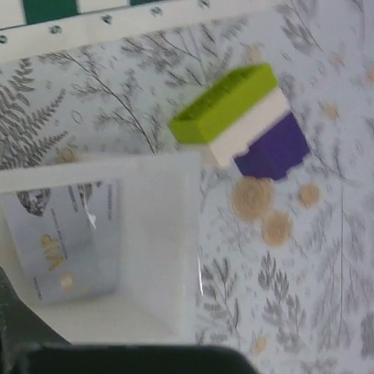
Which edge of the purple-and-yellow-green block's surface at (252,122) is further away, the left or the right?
right
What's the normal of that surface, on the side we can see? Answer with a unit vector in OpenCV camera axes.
x=0.59, y=0.13, z=-0.80
